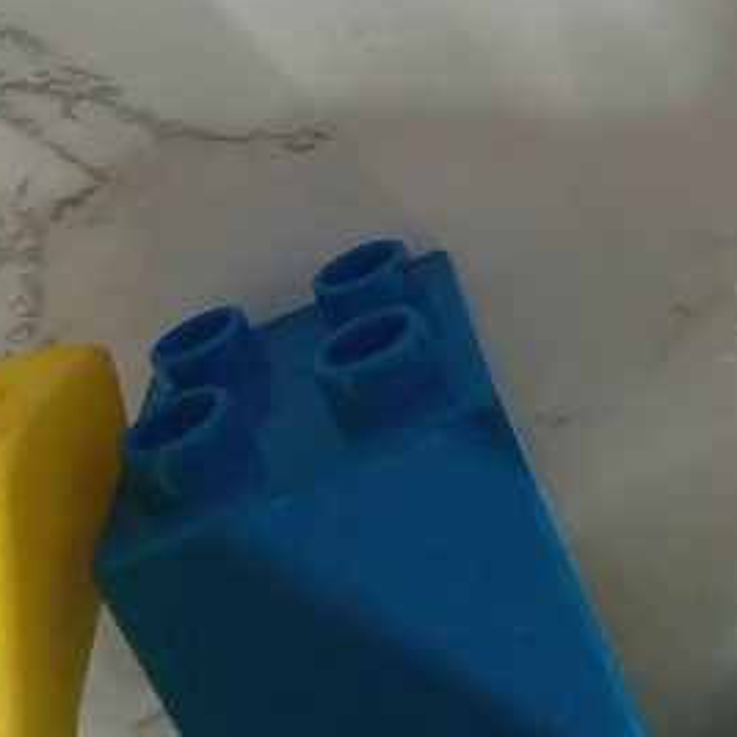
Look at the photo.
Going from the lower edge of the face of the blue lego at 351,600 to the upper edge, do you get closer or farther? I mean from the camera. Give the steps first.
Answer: Normal (right, down, forward): [-0.01, 0.44, -0.90]
Result: Closer
